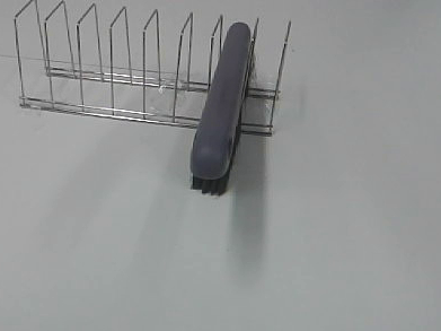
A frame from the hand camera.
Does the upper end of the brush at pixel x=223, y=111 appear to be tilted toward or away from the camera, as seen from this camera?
Away.
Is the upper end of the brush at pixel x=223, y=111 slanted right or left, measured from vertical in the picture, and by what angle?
Right by 13 degrees.
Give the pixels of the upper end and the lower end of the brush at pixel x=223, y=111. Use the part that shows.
x=243, y=23 and x=205, y=193
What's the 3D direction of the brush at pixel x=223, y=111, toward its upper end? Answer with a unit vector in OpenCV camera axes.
x=0.10, y=-0.51, z=0.85
